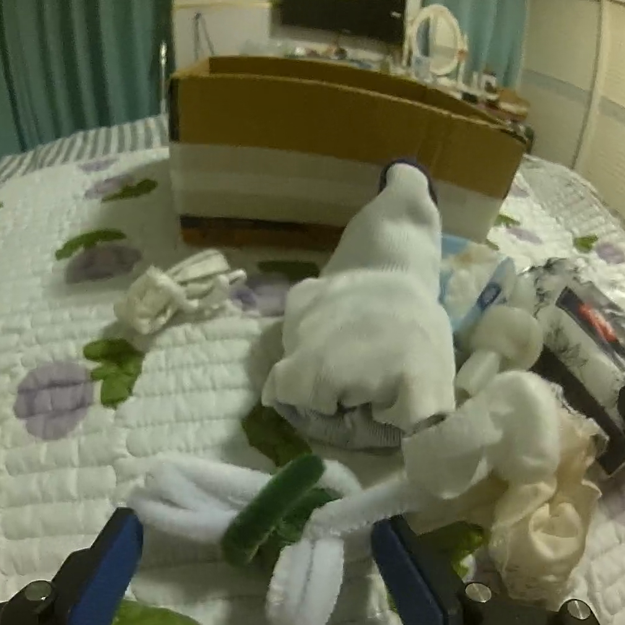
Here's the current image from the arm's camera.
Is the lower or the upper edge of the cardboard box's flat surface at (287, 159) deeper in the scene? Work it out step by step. Normal (right, down, forward): [0.09, 0.66, -0.75]
Result: the lower edge
